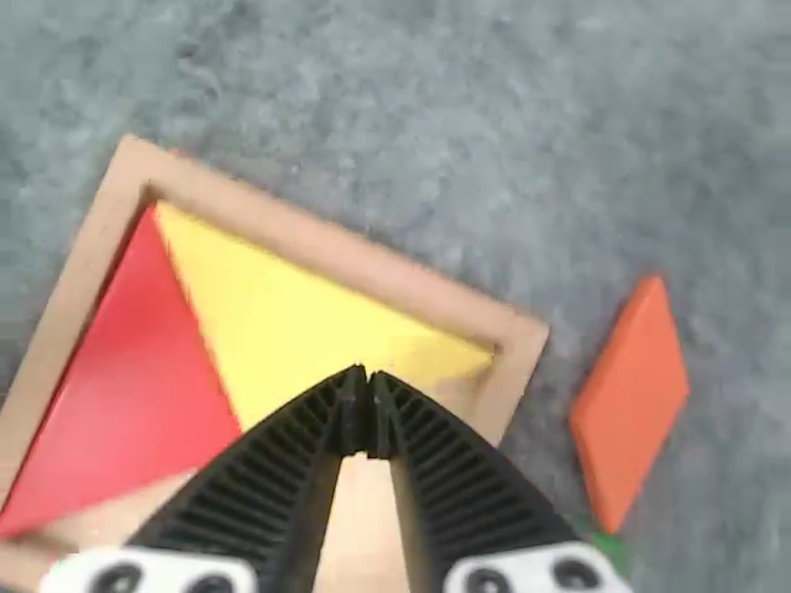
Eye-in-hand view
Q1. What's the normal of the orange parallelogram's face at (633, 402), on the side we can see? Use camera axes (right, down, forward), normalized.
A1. (0.14, 0.03, -0.99)

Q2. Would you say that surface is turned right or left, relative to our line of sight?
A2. Right

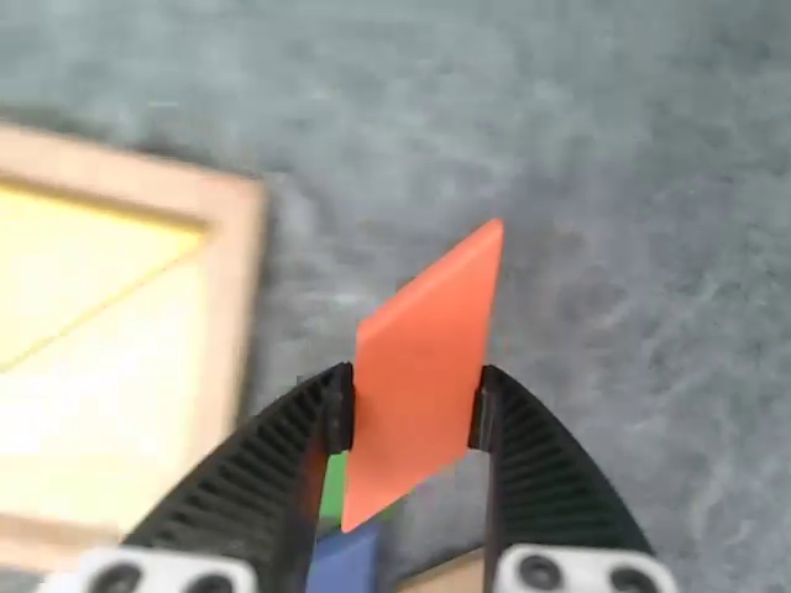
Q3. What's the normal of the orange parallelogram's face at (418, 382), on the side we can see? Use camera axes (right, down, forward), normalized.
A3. (-0.03, 0.38, -0.92)

